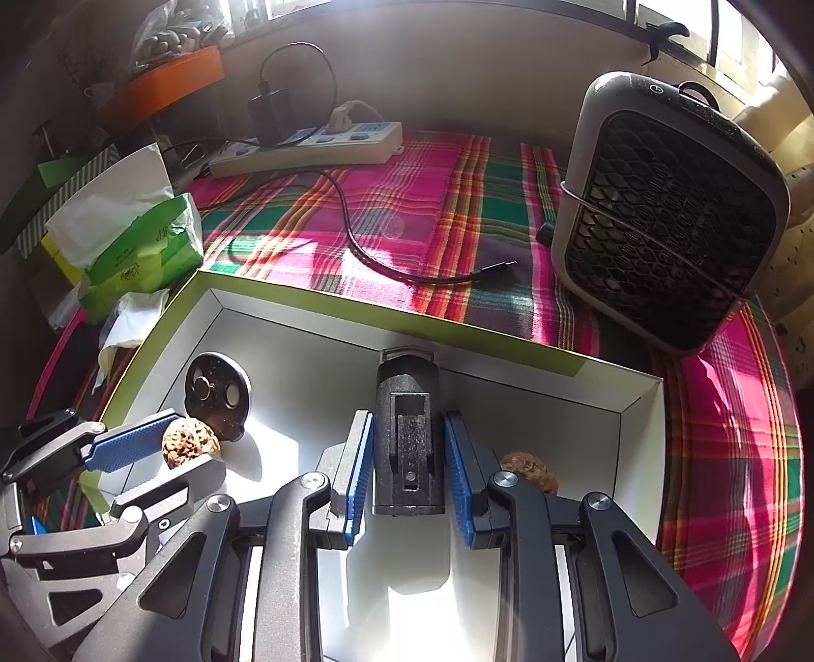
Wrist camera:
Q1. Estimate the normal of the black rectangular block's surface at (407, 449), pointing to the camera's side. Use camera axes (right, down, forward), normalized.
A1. (-0.05, -0.51, -0.86)

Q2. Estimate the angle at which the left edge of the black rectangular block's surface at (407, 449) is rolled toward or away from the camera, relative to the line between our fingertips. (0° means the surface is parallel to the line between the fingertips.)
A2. 3 degrees away.

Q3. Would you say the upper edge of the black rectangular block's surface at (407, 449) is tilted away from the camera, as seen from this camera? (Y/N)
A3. Y

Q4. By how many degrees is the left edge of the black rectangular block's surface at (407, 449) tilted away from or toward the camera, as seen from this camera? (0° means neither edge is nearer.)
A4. 3 degrees away.

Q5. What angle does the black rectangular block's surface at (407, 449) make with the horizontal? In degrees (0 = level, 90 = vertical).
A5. 6 degrees.

